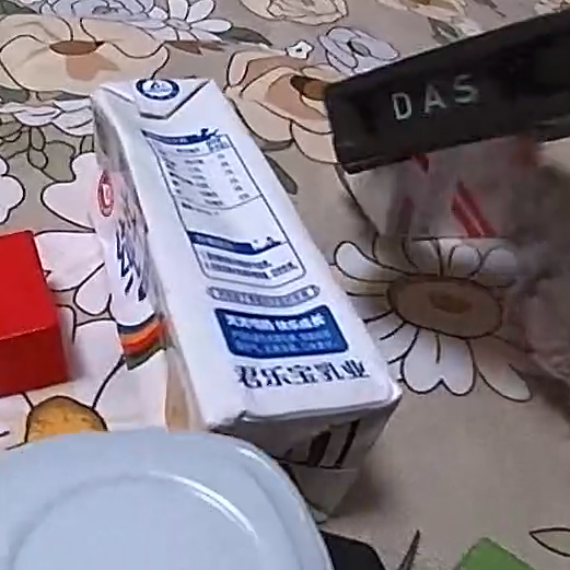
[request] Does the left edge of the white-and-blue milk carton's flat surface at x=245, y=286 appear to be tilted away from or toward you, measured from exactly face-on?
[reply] Toward.
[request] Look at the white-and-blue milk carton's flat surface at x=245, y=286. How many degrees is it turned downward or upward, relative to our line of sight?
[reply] 50° up.
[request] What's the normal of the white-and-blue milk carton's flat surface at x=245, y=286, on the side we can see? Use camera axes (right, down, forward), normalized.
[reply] [0.27, -0.74, -0.61]
